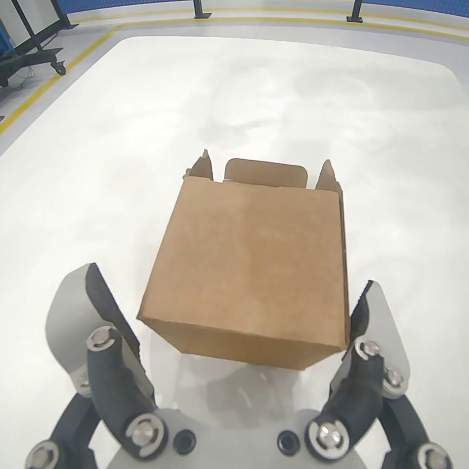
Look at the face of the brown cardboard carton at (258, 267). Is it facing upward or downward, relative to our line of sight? upward
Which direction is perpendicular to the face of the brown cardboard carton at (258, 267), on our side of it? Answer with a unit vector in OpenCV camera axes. x=-0.06, y=-0.55, z=-0.84
